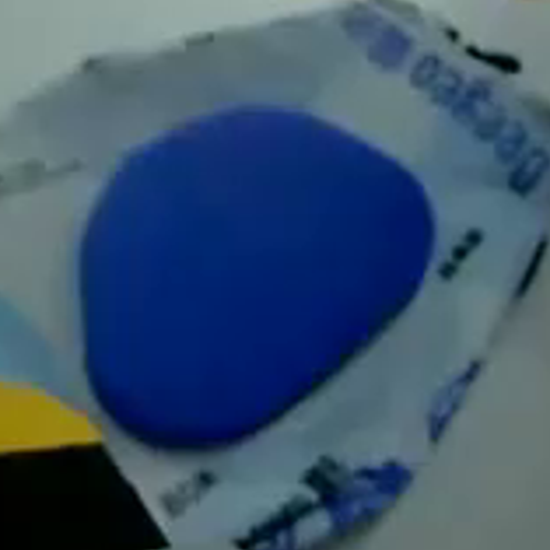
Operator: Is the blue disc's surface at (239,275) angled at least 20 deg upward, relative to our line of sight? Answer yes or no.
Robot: yes
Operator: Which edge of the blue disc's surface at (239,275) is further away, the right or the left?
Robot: the right edge
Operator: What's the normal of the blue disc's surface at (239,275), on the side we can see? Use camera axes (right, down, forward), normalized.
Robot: x=0.45, y=-0.44, z=-0.77
